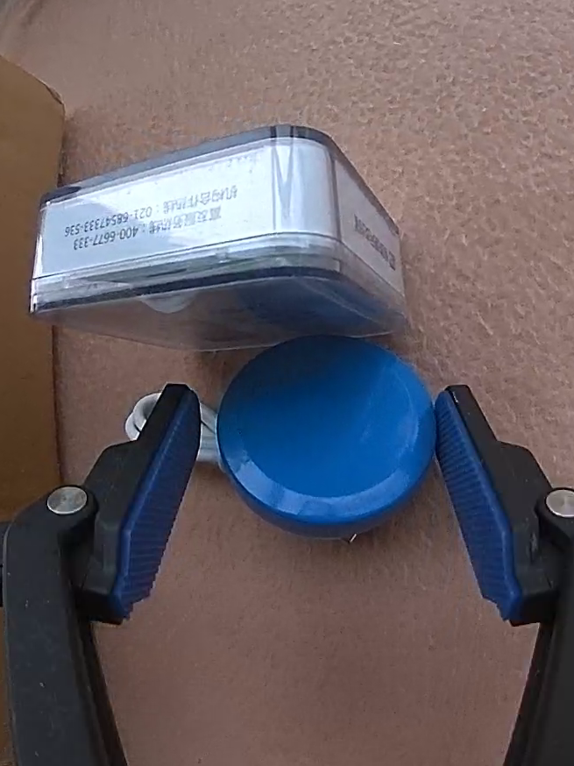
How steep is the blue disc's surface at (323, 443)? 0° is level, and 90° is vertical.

24°.

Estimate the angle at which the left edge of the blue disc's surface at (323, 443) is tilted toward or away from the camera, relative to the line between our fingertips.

Away from the camera by 9°.

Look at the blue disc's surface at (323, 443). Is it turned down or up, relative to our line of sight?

Up.

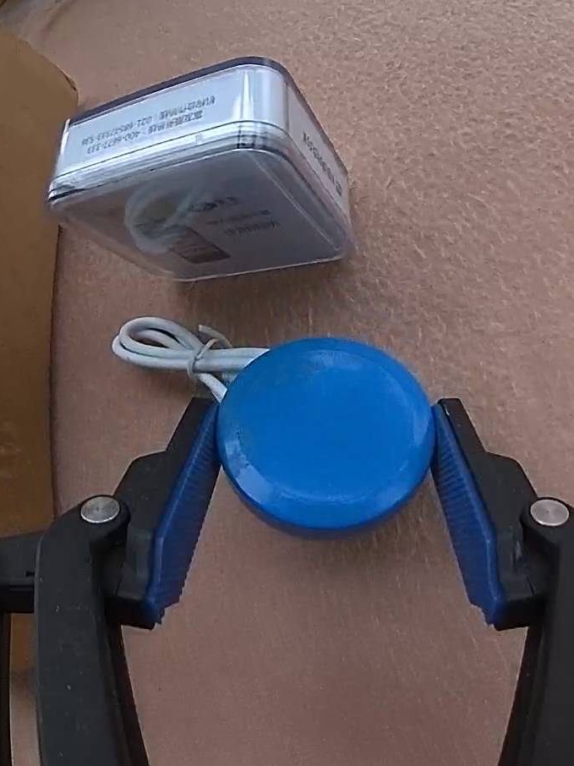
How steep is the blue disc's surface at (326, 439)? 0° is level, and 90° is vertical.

27°.

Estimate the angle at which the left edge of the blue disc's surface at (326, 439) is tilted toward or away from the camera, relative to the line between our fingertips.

Away from the camera by 2°.

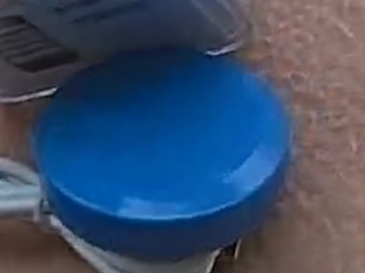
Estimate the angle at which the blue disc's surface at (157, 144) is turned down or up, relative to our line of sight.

Up by 43°.

